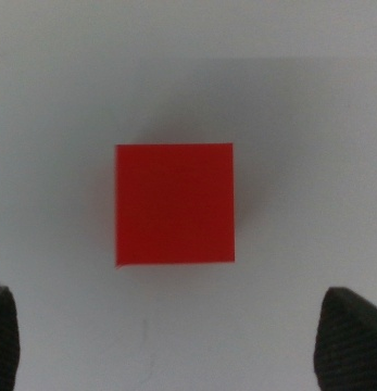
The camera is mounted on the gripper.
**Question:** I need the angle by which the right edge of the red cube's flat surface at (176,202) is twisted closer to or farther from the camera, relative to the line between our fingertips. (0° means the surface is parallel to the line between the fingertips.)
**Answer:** 1 deg farther from the camera.

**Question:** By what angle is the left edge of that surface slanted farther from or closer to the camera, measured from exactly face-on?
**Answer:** 6 deg closer to the camera.

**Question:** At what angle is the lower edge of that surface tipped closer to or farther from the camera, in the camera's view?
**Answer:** 2 deg closer to the camera.

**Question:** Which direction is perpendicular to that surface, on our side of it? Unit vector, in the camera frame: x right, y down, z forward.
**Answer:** [0.12, -0.04, -0.99]

